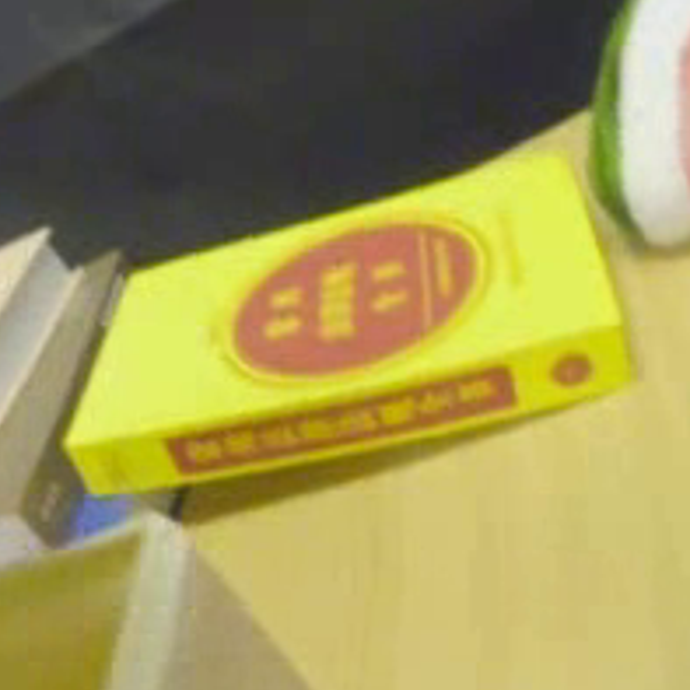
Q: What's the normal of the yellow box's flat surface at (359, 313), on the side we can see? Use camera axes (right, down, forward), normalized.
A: [-0.28, -0.74, -0.61]
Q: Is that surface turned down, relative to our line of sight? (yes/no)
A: No.
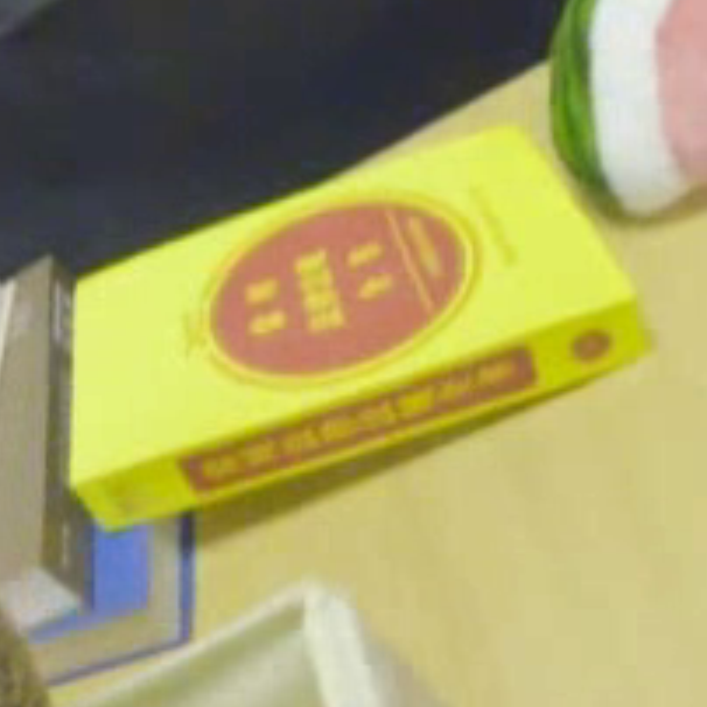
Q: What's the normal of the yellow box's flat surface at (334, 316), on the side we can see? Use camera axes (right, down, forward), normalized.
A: [-0.27, -0.68, -0.68]
